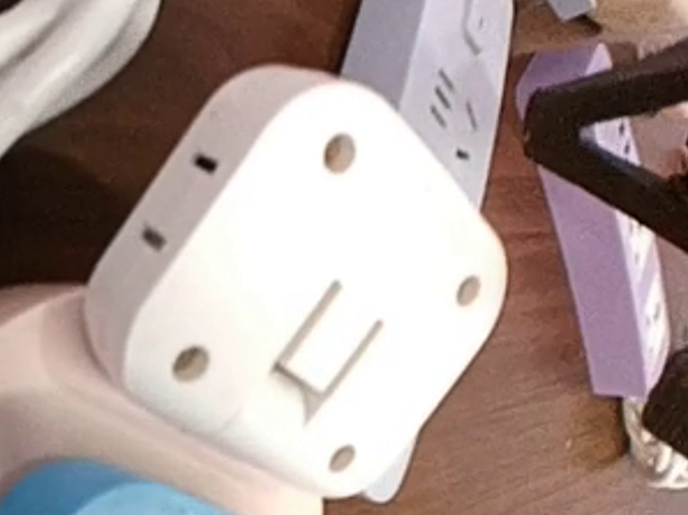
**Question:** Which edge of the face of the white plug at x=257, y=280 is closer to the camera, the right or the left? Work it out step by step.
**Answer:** Normal (right, down, forward): x=0.59, y=0.35, z=-0.72
Result: left

